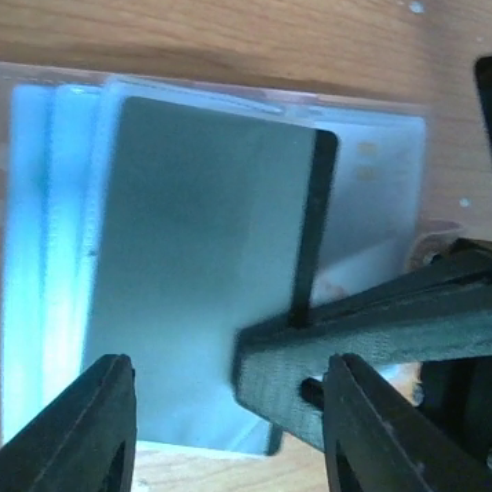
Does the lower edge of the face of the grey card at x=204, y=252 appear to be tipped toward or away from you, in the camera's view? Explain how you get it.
Normal (right, down, forward): x=0.16, y=0.20, z=-0.97
Result: Away from me
